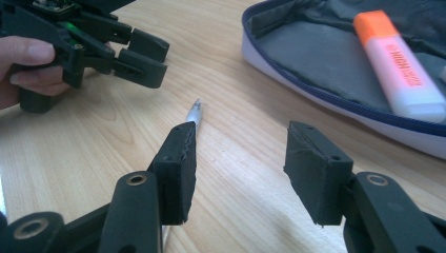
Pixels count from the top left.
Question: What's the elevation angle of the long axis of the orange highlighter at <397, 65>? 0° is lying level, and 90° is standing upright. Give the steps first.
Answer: Ends: lower <429, 125>; upper <366, 8>
Axis, upper to lower (right, down, forward): [-0.11, 0.80, -0.59]
Up: [-0.17, -0.63, -0.75]
Result: 2°.

